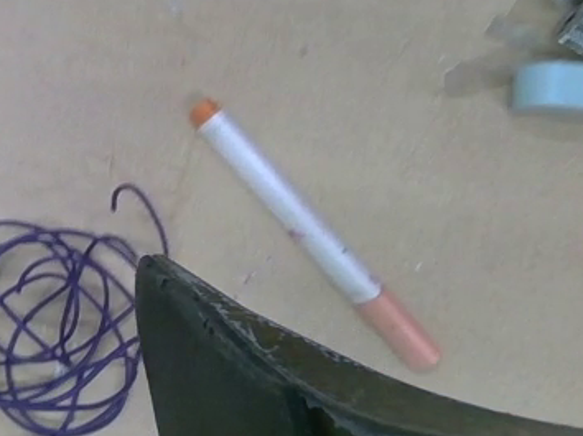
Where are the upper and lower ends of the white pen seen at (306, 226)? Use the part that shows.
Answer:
(196, 104) and (432, 368)
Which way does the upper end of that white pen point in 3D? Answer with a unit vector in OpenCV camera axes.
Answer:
[-0.63, -0.76, -0.17]
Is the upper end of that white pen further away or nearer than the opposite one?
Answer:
Nearer
